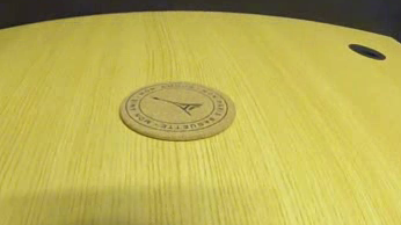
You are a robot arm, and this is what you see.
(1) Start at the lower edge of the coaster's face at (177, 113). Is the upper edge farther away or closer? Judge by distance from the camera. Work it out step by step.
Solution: Normal (right, down, forward): x=0.08, y=-0.83, z=-0.55
Result: Farther away
